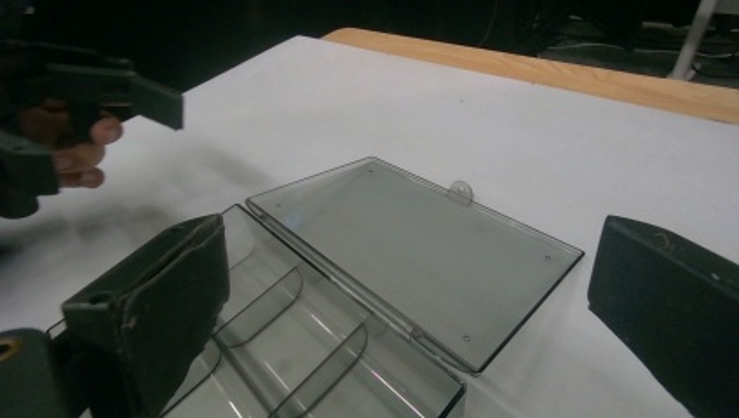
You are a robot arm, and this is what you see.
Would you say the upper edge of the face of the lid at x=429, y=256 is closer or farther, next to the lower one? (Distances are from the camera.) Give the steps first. Normal (right, down, forward): x=-0.16, y=-0.71, z=-0.68
Result: farther
